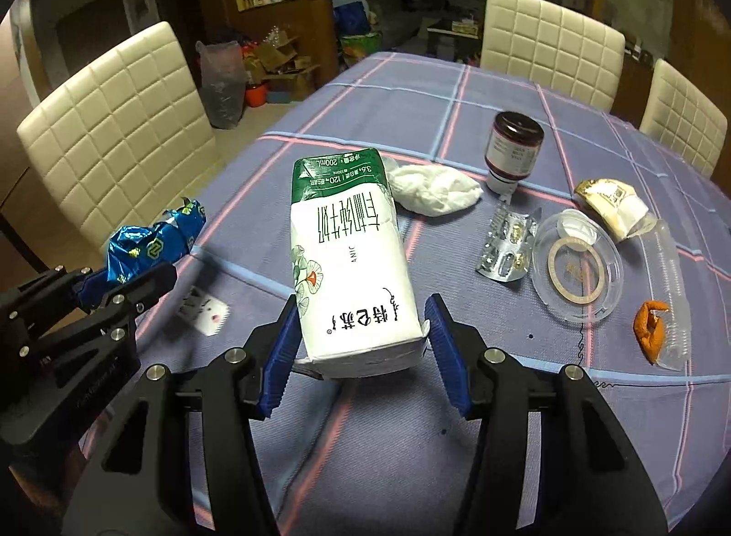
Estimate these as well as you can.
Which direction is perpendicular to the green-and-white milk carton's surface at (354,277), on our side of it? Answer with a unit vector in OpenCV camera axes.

(-0.09, -0.43, -0.90)

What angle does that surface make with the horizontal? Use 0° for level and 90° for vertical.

8°.

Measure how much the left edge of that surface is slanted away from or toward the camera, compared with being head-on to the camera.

Away from the camera by 7°.

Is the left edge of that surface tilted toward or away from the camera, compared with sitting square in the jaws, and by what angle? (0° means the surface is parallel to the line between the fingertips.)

Away from the camera by 5°.

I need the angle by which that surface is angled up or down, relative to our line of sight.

Up by 24°.

